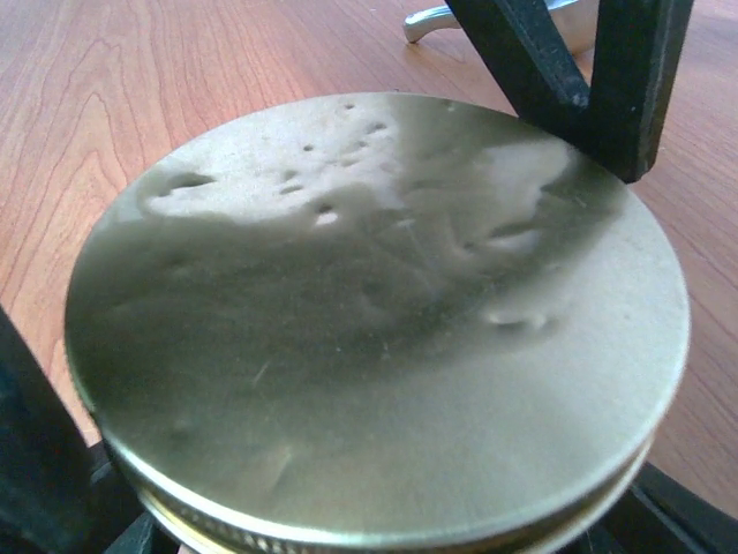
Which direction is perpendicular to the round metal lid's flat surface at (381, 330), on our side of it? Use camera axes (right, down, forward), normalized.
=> x=-0.04, y=-0.65, z=-0.76
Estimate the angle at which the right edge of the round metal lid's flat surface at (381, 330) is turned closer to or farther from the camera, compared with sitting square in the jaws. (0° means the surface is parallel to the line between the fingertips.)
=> Closer to the camera by 2 degrees
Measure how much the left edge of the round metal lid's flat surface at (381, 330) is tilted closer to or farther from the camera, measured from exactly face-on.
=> Farther from the camera by 1 degree
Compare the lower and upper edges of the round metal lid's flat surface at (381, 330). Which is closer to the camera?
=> The lower edge
